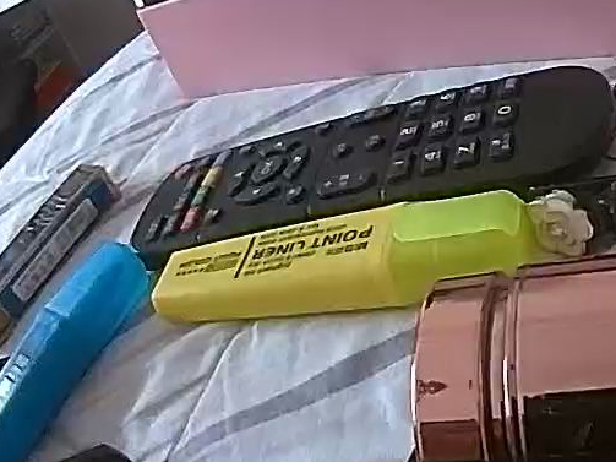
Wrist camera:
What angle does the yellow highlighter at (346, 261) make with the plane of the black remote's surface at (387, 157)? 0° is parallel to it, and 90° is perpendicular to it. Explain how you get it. Ends: right (545, 226); left (151, 297)
Axis, left to right (right, down, forward): x=0.84, y=-0.17, z=-0.52
Other normal: x=-0.47, y=-0.68, z=-0.56
Result: 1°
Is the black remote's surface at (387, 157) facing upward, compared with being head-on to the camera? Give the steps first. Normal (right, down, forward): x=-0.47, y=-0.68, z=-0.56
Result: Yes
